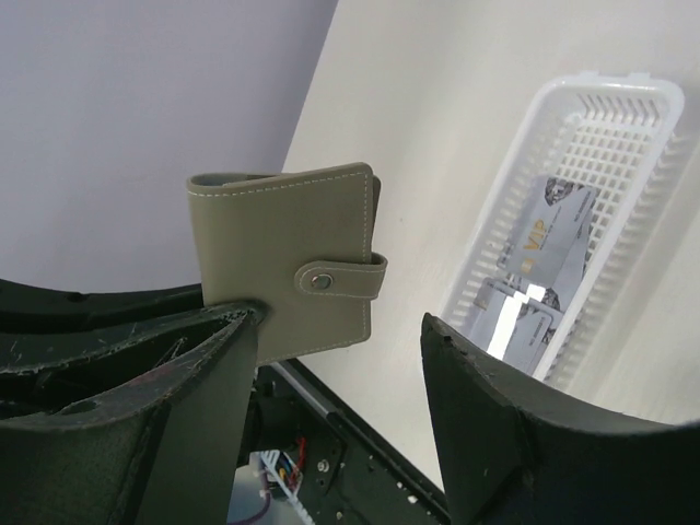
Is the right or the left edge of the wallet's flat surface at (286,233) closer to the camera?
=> Left
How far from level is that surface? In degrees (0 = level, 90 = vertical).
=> 78°
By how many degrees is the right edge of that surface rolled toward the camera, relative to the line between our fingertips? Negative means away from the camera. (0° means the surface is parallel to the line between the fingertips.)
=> -14
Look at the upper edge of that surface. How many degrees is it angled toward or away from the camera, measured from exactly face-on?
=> 32° toward
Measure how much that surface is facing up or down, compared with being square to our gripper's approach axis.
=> 13° up
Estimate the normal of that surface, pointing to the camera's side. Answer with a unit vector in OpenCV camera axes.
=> (0.25, 0.58, -0.78)
